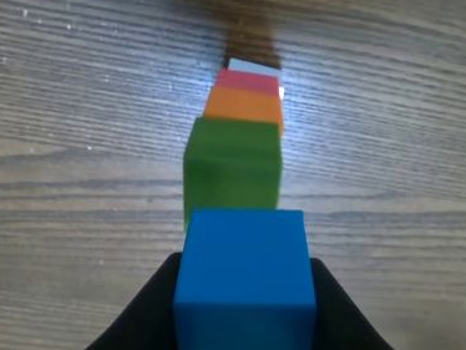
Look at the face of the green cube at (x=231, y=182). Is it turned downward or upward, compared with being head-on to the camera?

down

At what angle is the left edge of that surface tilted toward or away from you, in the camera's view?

away by 5°

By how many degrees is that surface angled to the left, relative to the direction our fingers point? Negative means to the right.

2

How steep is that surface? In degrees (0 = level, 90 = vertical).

2°

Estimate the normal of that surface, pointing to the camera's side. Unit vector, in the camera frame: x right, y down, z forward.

[-0.07, 0.48, -0.87]

